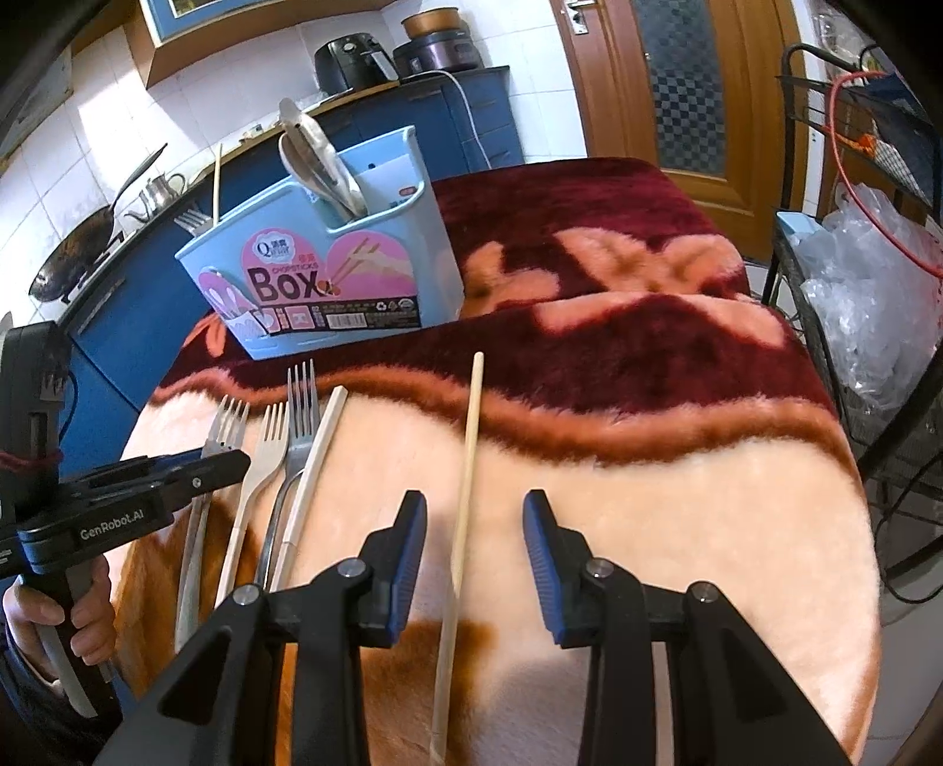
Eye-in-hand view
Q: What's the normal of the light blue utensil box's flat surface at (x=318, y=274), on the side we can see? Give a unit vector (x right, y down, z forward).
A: x=-0.11, y=0.75, z=-0.66
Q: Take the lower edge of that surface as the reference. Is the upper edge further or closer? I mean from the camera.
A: Closer
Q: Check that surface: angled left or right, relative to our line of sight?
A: Left
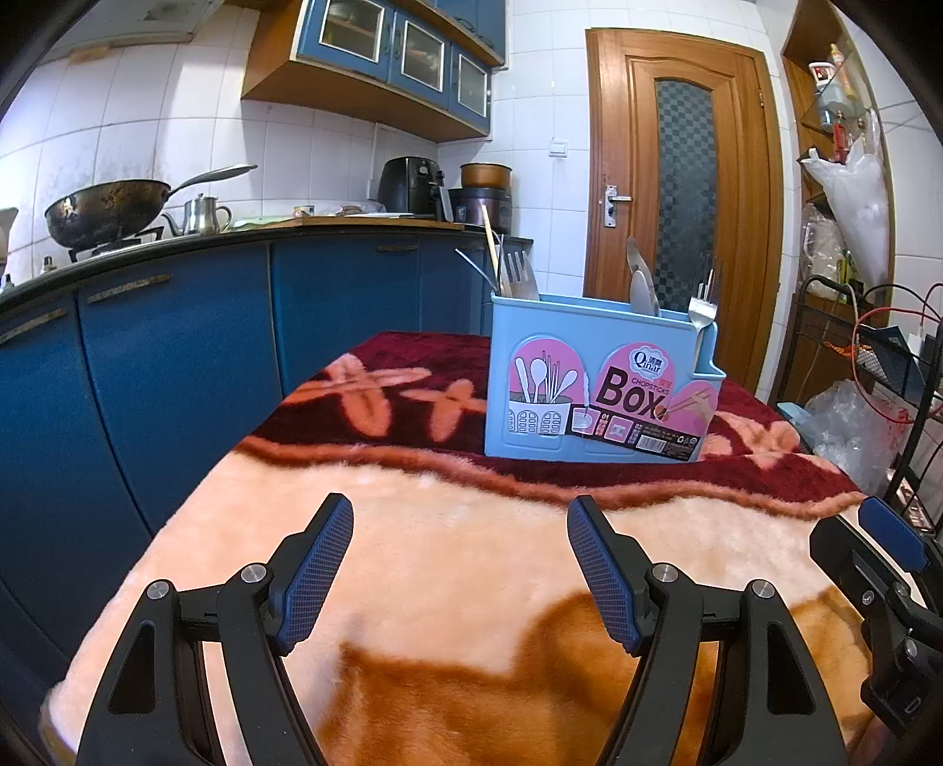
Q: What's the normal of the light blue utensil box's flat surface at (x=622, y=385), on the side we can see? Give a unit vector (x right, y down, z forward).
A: x=-0.04, y=0.35, z=-0.94
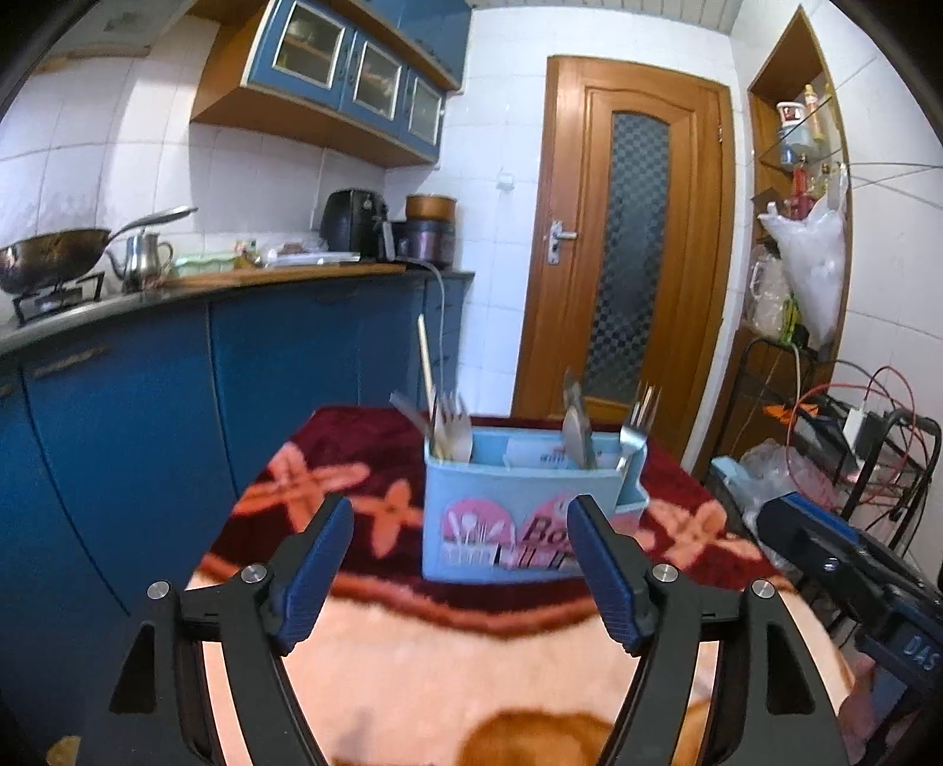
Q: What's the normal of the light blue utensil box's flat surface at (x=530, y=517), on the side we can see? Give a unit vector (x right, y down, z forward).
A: x=0.08, y=0.31, z=-0.95
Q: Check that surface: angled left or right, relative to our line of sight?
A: Right
